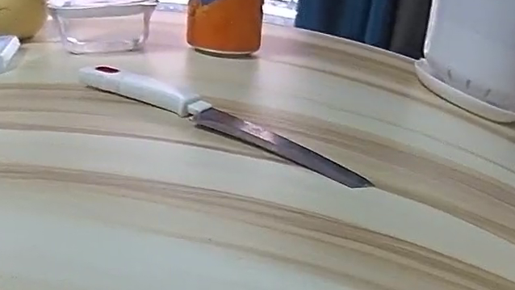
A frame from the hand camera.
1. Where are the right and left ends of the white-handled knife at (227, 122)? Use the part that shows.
(367, 192) and (80, 70)
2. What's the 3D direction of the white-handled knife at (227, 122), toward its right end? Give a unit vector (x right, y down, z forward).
x=0.84, y=0.40, z=-0.37
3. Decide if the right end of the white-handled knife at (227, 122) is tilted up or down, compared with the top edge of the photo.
Down.
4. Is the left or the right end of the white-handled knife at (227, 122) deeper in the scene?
Left.
